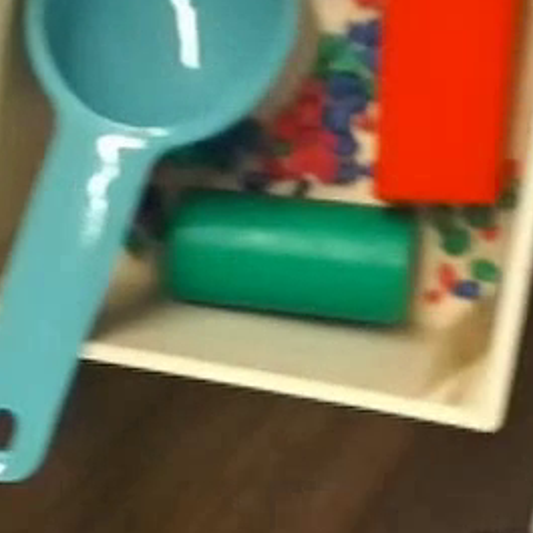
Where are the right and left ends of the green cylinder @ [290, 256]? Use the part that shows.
[416, 269] and [165, 244]
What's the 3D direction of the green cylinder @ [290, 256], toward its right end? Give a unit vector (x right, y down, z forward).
(0.98, 0.10, -0.18)
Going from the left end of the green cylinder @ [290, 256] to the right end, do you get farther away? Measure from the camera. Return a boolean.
False
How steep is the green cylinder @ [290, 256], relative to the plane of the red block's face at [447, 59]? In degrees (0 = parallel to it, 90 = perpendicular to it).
1°
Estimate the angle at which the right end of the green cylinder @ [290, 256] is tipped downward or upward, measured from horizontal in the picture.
6° downward
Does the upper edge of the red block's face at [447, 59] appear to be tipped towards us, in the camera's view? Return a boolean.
True
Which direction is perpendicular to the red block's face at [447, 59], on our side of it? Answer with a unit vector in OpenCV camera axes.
(-0.21, 0.28, -0.94)
